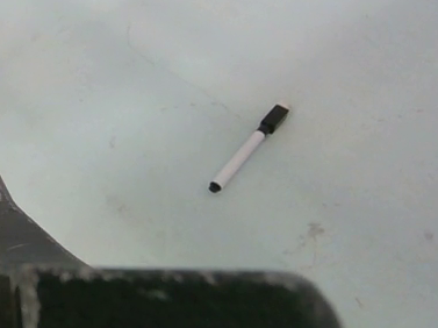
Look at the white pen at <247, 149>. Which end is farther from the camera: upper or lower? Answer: Upper
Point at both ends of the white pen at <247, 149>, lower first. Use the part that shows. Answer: <211, 191> and <285, 105>
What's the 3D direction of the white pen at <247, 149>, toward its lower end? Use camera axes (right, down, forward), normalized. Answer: [-0.55, 0.69, -0.48]
